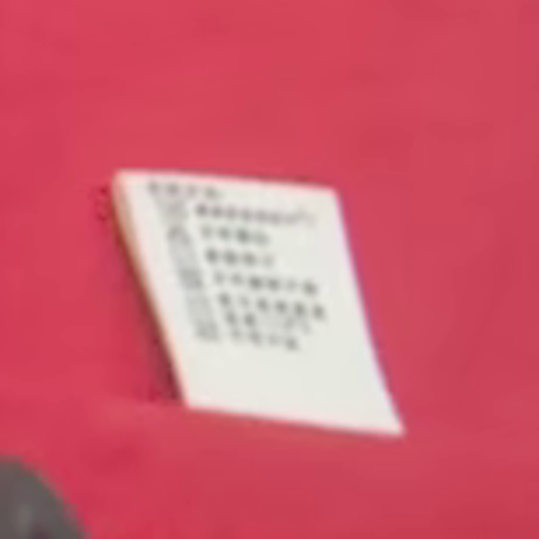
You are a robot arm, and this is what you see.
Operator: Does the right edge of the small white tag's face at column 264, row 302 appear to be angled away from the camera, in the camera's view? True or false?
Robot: True
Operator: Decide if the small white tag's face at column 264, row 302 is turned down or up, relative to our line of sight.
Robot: Up
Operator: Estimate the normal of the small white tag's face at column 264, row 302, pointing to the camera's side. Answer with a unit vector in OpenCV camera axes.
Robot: (0.44, -0.56, -0.70)
